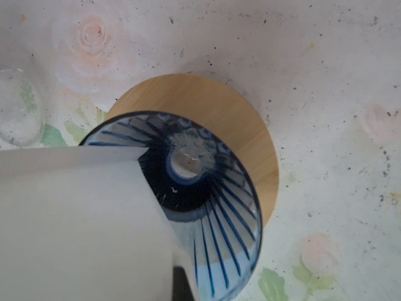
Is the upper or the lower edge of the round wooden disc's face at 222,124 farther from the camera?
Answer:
the lower edge
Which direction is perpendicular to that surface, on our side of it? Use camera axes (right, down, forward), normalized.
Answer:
[-0.13, 0.28, -0.95]
